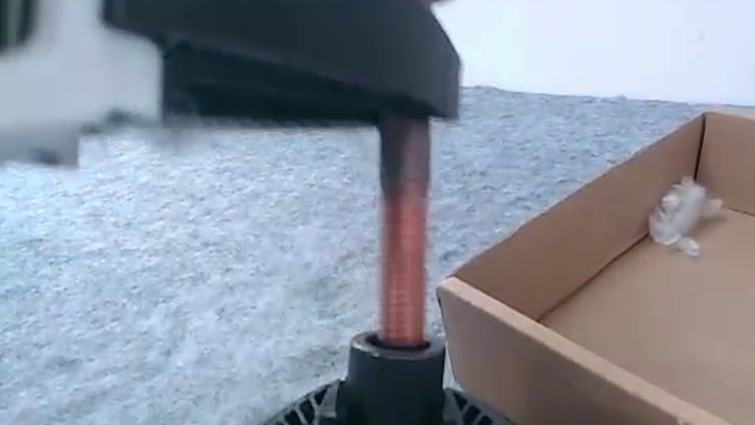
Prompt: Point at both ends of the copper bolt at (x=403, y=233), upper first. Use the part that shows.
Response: (x=406, y=117) and (x=400, y=346)

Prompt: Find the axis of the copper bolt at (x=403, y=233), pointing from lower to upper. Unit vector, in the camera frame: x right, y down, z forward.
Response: x=0.02, y=-0.99, z=-0.17

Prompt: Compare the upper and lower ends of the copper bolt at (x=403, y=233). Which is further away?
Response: Lower.

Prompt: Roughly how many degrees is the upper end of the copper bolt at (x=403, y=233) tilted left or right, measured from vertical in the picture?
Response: Right by 1°.

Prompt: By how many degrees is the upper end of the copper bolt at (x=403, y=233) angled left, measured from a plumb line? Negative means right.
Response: -11

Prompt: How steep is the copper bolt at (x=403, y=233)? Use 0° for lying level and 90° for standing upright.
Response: 72°.

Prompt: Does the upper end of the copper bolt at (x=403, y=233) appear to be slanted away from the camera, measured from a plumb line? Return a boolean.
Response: True

